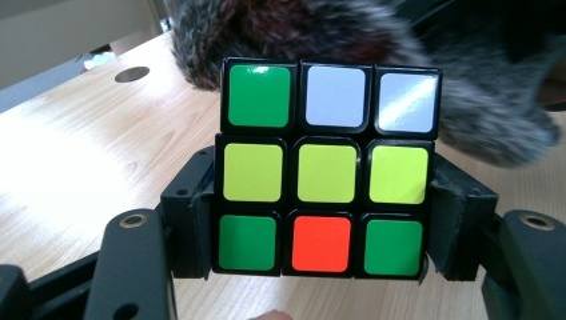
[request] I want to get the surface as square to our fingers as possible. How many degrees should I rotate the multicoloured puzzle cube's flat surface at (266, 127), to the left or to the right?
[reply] Turn it to the right by 1 degree
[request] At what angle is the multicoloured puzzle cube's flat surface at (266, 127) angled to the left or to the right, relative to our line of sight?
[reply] To the left by 4 degrees
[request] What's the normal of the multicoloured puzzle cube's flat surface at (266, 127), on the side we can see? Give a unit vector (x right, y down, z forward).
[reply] (-0.02, 0.20, -0.98)
